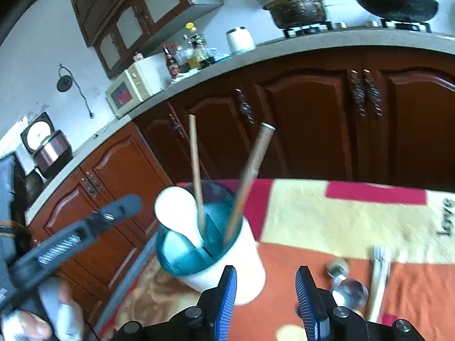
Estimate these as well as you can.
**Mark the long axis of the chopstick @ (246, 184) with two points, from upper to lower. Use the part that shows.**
(268, 124) and (225, 245)

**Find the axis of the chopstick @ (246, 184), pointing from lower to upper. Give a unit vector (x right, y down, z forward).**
[0.23, -0.84, -0.49]

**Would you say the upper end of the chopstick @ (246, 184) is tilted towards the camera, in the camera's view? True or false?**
true

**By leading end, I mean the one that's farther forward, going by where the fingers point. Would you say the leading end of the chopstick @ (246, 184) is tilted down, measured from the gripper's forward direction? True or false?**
true

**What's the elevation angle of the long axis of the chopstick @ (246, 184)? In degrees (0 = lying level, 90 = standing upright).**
52°

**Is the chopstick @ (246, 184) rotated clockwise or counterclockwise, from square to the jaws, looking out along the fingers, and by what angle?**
21° clockwise

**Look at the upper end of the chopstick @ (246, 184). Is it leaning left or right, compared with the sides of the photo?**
right

